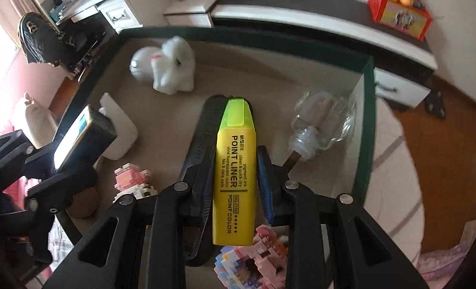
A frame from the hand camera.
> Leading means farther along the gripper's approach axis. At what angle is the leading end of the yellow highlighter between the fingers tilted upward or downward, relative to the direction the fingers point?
41° upward
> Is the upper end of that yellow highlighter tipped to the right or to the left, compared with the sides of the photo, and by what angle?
1° to the right
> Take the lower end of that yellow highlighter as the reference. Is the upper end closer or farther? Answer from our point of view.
farther
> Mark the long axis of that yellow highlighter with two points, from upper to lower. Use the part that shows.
(236, 98) and (233, 245)
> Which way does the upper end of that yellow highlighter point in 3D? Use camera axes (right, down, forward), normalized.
x=0.01, y=-0.93, z=0.37
